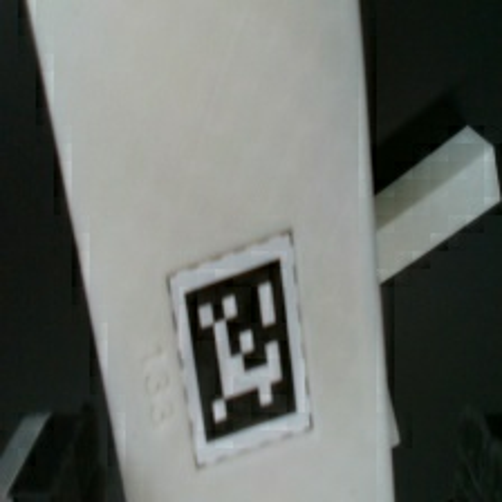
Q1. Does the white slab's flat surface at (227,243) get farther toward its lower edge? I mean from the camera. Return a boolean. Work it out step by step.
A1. Normal (right, down, forward): (0.01, 0.25, -0.97)
Result: True

